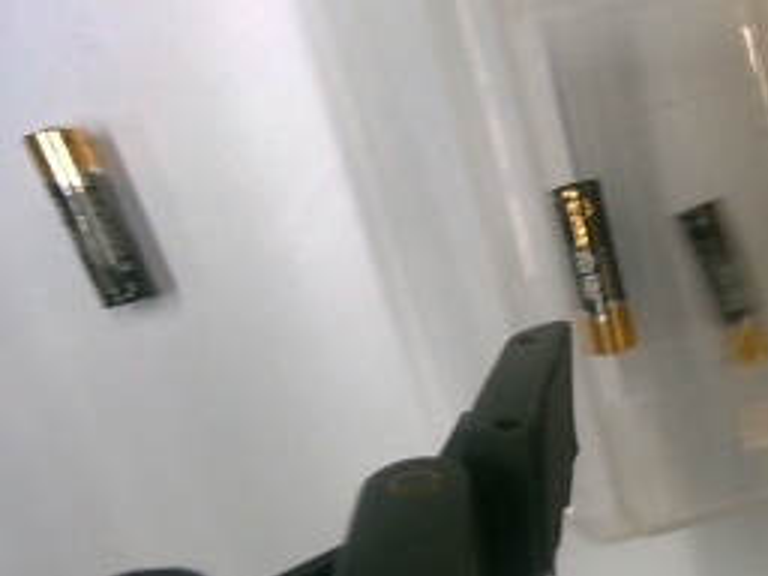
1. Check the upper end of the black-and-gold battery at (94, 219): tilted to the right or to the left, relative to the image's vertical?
Left
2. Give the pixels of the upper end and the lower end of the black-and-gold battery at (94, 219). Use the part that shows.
(53, 127) and (130, 302)
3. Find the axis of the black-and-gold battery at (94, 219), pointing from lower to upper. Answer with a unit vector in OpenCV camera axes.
[-0.29, -0.96, -0.03]
